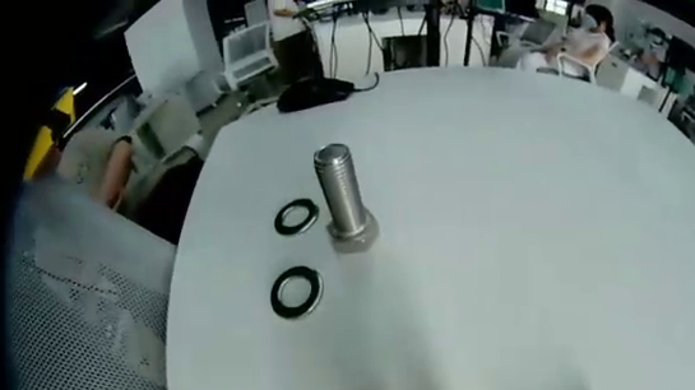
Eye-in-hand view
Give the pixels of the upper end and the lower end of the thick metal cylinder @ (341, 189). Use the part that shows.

(328, 144) and (355, 235)

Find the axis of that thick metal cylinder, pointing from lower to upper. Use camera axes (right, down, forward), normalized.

x=-0.22, y=-0.74, z=-0.64

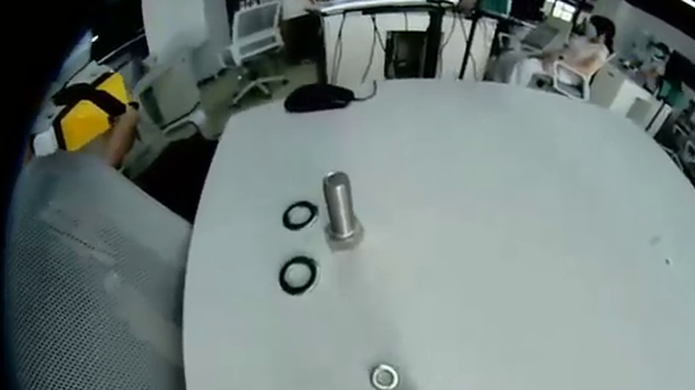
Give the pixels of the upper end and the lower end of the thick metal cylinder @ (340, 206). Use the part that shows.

(335, 172) and (345, 240)

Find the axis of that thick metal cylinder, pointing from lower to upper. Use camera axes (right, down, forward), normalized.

x=-0.09, y=-0.73, z=-0.68

